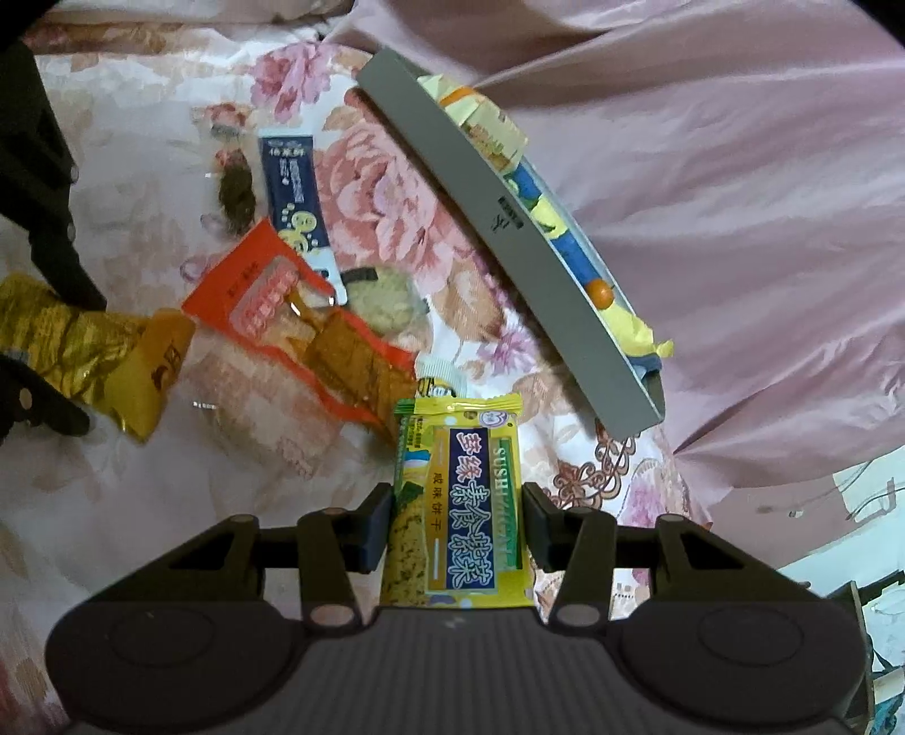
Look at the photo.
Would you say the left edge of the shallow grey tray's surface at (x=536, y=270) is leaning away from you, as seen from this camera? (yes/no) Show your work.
Normal (right, down, forward): (-0.57, 0.34, -0.75)
Result: yes
